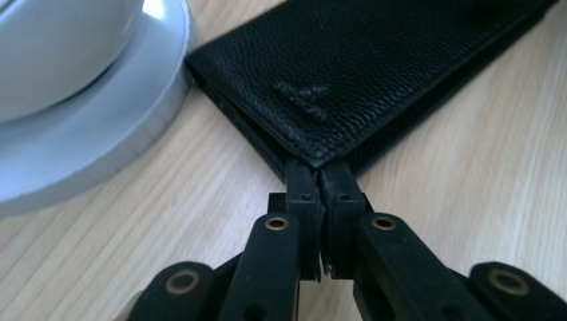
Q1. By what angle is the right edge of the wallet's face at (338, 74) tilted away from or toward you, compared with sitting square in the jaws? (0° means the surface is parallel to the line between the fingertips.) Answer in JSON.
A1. {"direction": "toward", "degrees": 2}

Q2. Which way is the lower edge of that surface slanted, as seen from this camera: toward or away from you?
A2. toward

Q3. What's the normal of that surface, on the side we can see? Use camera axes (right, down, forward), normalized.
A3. [-0.04, -0.49, -0.87]

